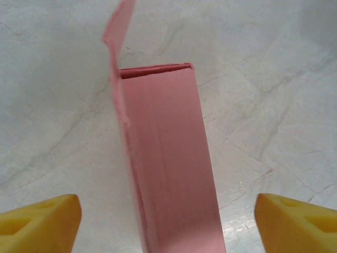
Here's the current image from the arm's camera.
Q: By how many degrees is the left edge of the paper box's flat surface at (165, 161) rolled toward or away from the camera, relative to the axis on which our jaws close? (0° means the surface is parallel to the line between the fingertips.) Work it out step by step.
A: Normal (right, down, forward): (0.33, -0.08, -0.94)
Line between the fingertips: (1.00, -0.01, 0.01)
Result: 18° toward
